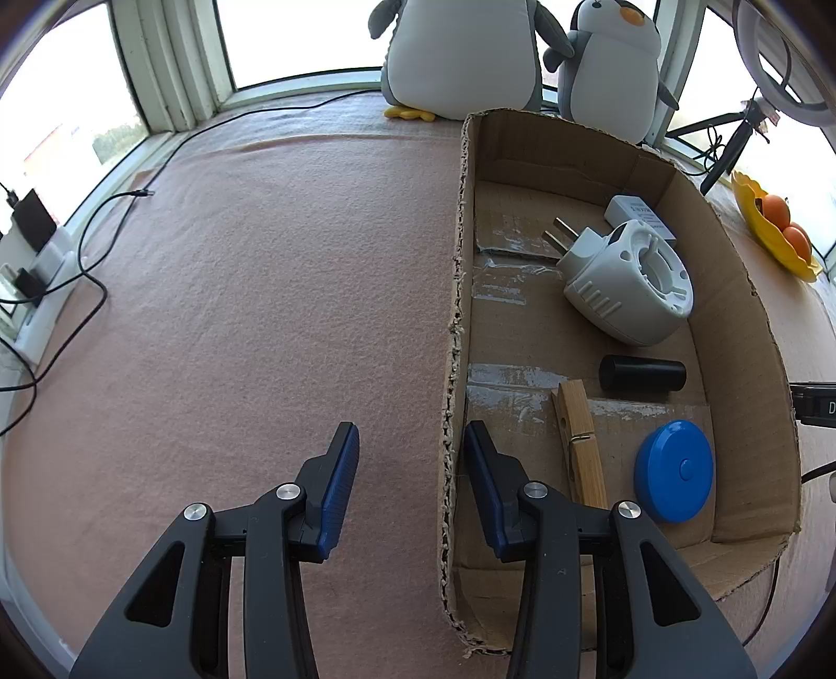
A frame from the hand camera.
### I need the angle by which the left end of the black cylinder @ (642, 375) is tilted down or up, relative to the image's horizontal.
4° up

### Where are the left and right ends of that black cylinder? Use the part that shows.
(599, 372) and (686, 377)

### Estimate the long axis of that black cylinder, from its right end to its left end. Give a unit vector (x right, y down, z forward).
[-0.99, -0.08, 0.08]

